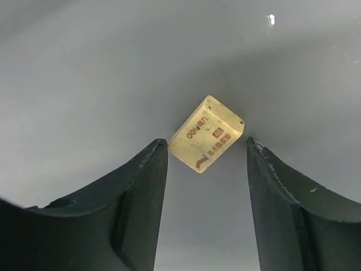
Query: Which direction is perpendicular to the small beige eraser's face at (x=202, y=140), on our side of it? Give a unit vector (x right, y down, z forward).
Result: (-0.26, 0.53, -0.81)
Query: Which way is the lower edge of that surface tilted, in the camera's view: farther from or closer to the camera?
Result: Farther from the camera.
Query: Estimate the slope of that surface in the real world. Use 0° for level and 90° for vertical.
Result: 3 degrees.
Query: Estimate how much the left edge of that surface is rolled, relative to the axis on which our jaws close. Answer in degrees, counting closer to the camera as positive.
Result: -10
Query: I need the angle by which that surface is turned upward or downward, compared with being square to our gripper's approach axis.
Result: Upward by 22 degrees.
